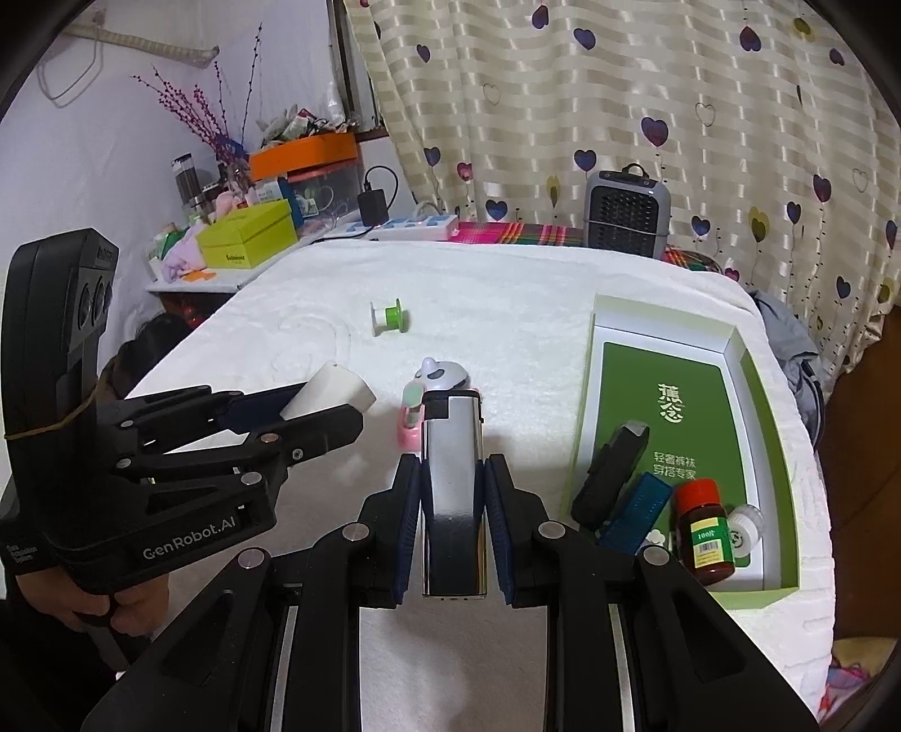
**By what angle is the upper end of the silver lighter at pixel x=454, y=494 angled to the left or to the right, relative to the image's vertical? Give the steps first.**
Ends: upper x=452, y=389; lower x=456, y=598
Result: left by 1°

